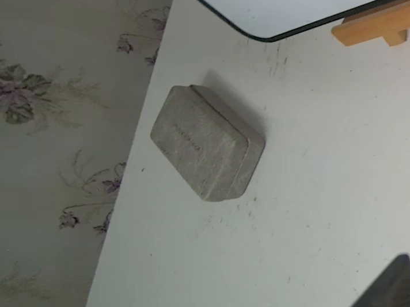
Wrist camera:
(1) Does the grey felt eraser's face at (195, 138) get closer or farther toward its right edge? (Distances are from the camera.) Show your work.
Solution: Normal (right, down, forward): [-0.88, -0.13, -0.47]
Result: Closer
